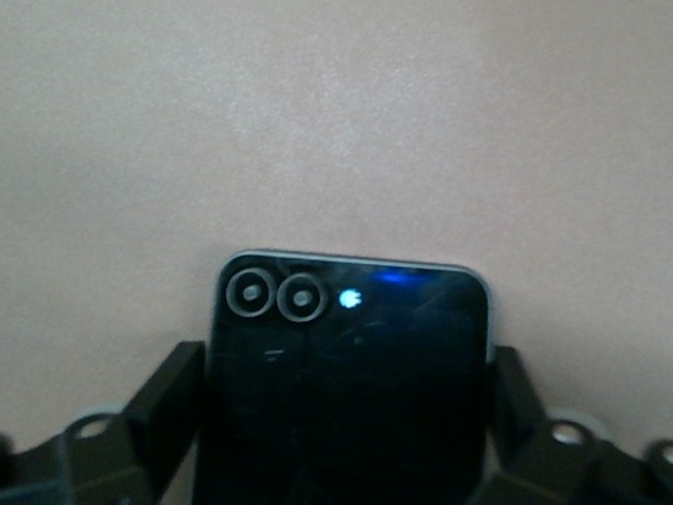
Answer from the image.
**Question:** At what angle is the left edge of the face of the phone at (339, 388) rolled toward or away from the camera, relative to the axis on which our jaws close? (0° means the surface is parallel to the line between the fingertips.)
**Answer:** 2° away

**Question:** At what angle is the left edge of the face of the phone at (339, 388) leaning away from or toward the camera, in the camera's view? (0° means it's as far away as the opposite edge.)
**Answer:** 7° away

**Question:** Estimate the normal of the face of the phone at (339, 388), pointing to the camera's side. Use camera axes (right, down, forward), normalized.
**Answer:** x=-0.12, y=0.03, z=-0.99

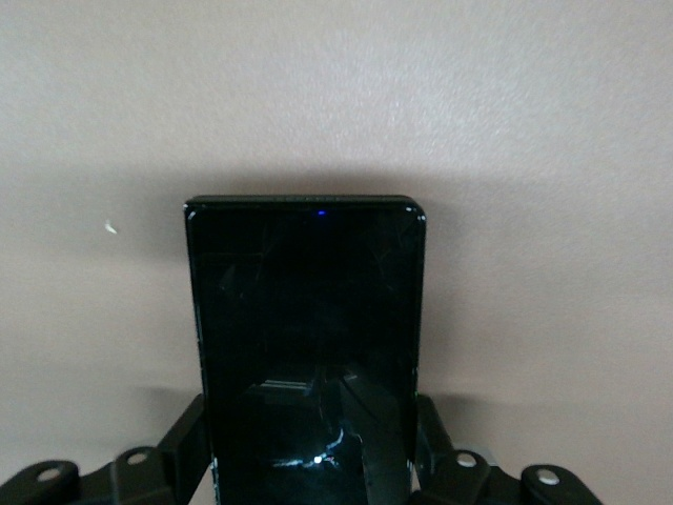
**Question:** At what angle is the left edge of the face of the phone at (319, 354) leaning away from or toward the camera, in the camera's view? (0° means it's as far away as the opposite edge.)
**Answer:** 4° away

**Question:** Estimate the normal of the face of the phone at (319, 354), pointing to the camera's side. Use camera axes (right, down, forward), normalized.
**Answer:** x=-0.02, y=0.22, z=-0.97

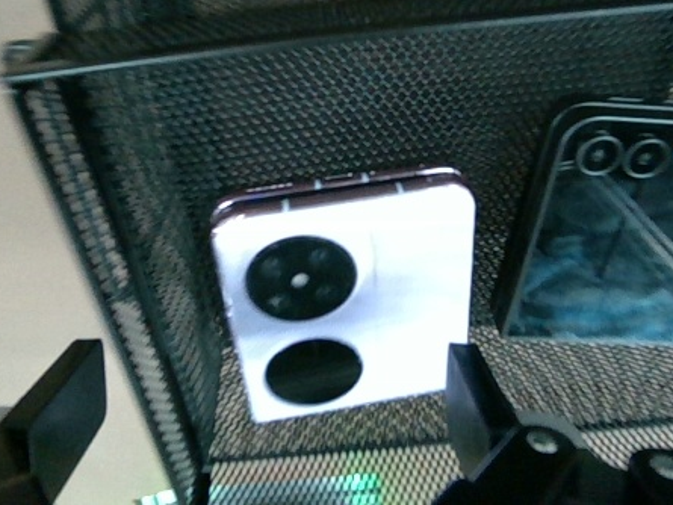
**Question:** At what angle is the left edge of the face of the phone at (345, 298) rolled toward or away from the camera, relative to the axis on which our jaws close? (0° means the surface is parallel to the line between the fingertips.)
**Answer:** 7° toward

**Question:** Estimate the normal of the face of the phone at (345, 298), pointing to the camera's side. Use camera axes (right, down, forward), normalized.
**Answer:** x=0.15, y=0.61, z=-0.78

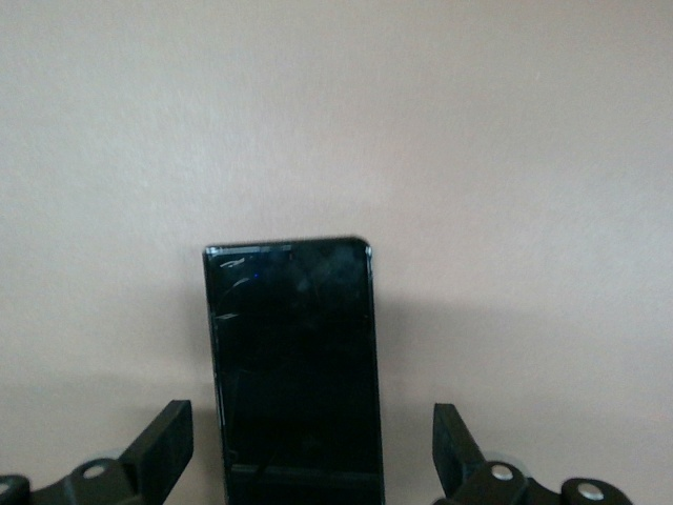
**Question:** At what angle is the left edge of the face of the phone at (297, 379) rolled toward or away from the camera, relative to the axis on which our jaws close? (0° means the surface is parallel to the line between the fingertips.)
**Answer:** 6° toward

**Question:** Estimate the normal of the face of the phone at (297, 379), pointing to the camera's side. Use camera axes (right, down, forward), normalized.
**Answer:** x=0.09, y=0.04, z=-0.99

